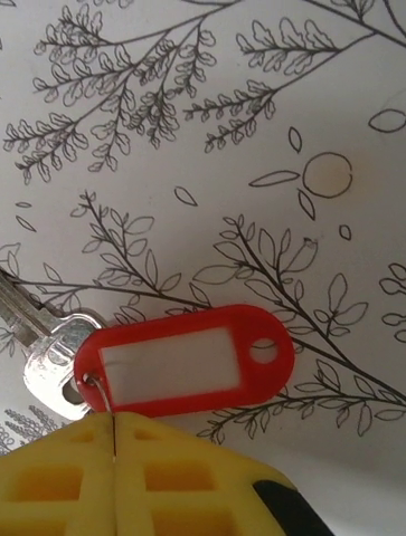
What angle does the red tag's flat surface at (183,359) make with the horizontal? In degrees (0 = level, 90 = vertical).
1 degree

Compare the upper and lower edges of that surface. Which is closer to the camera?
upper

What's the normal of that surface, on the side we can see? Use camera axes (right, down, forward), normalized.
[-0.05, 0.15, -0.99]

